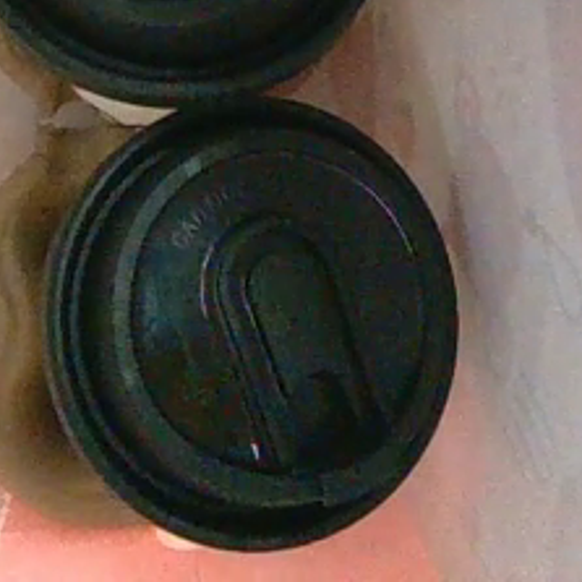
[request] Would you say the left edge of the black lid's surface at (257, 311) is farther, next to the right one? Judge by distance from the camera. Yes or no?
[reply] no
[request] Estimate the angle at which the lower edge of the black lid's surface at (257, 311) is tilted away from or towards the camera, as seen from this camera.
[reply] 4 degrees away
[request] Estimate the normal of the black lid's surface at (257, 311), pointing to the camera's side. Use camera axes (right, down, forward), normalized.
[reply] (0.19, 0.05, -0.98)
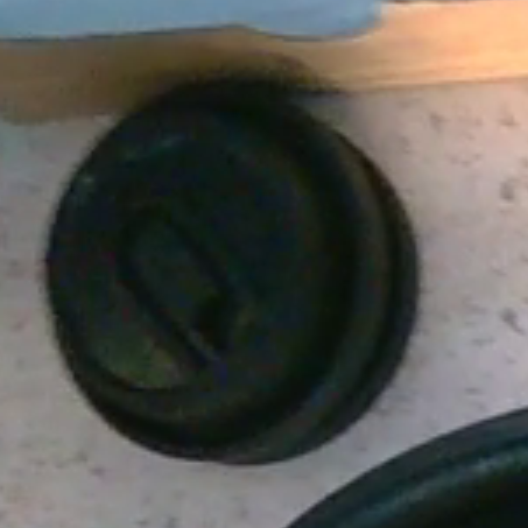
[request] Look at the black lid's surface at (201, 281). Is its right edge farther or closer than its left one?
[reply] closer
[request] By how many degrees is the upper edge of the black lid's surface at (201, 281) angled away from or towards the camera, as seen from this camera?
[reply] 8 degrees away
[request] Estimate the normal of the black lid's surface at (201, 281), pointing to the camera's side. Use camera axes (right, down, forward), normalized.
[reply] (-0.46, -0.14, -0.88)
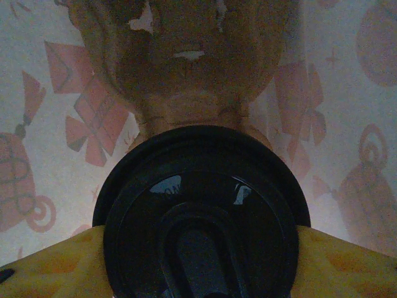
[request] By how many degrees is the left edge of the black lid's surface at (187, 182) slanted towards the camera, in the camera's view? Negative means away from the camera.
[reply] -3
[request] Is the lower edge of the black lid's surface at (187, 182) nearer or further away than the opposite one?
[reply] further away
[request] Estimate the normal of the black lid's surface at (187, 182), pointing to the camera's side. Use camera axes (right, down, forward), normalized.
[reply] (0.00, 0.14, -0.99)
